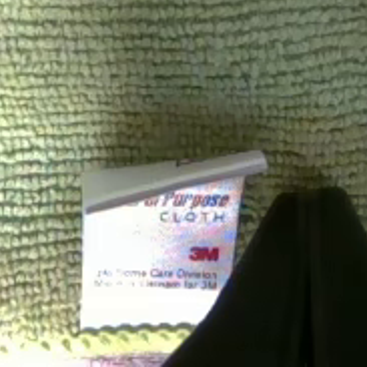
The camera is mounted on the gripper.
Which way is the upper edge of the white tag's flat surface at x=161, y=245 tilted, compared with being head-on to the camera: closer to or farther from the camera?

closer to the camera

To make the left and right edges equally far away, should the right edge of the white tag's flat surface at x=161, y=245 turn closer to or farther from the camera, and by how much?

turn it 3 deg farther from the camera

